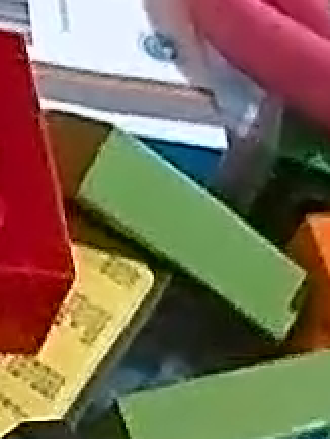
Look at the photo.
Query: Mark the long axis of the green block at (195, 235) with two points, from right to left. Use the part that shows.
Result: (299, 312) and (88, 159)
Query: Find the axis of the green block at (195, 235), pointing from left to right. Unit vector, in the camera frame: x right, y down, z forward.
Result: (0.68, 0.47, 0.56)
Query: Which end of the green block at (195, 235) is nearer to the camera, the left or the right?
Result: the left end
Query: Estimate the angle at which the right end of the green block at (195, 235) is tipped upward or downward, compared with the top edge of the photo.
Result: 36 degrees downward
